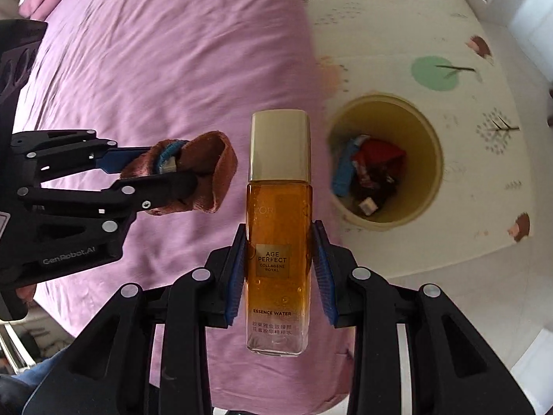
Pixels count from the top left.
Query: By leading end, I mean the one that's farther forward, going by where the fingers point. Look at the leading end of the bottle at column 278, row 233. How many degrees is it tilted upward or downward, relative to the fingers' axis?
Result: upward by 62 degrees
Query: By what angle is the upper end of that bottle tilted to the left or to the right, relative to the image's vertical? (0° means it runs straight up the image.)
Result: 0 degrees
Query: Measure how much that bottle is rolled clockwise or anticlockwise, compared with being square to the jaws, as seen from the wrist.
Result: 0 degrees
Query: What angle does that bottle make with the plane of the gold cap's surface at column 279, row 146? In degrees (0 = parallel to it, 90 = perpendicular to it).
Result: 2 degrees
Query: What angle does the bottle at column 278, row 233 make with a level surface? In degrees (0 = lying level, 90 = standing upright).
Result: 5 degrees
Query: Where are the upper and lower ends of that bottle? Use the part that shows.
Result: column 278, row 109 and column 279, row 355
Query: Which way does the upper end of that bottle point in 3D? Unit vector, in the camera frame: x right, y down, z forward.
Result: x=0.00, y=-1.00, z=0.07
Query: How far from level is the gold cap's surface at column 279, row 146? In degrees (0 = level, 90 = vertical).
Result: 7 degrees
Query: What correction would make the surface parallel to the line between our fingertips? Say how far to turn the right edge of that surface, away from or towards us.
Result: turn it away from us by 6 degrees
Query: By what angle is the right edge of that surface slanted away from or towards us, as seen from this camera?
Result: towards us by 6 degrees
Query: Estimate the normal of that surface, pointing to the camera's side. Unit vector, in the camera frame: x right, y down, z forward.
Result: x=-0.11, y=-0.04, z=-0.99
